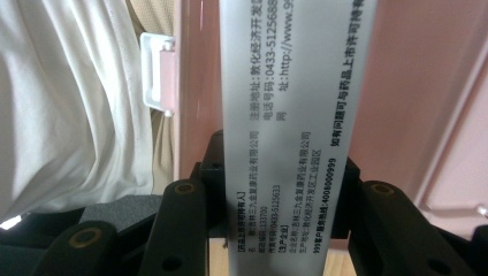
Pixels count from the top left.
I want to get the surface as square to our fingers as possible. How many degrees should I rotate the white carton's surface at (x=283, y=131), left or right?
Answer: turn it 2° right
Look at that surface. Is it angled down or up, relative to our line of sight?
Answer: down
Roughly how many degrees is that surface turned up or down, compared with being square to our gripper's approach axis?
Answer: 8° down
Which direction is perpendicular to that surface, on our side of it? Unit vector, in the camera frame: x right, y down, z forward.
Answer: [-0.02, 0.43, -0.90]
